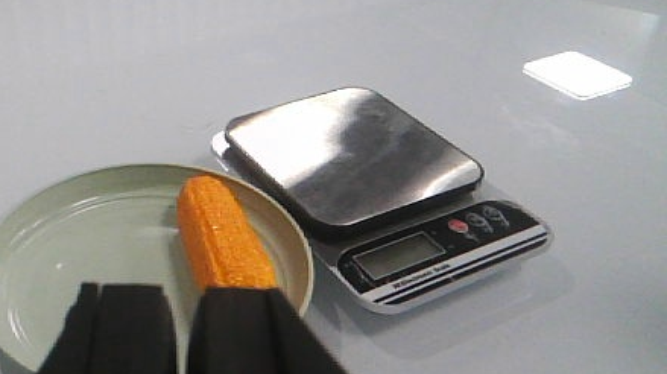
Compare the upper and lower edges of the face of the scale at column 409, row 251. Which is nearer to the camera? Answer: the lower edge
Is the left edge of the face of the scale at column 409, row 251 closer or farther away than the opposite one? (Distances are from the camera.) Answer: closer
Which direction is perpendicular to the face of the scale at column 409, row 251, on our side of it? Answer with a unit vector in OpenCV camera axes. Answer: (0.18, -0.74, -0.65)
